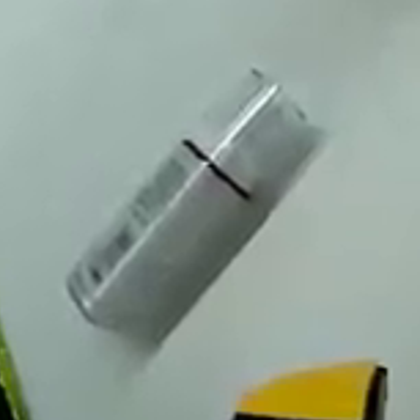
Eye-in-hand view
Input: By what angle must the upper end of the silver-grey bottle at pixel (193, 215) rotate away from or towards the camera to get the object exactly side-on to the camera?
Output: Turn it 5 degrees away from the camera.
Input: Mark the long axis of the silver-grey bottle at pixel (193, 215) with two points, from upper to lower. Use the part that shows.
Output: (294, 102) and (96, 329)
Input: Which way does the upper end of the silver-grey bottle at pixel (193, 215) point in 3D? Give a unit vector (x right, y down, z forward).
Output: [0.67, -0.74, -0.06]
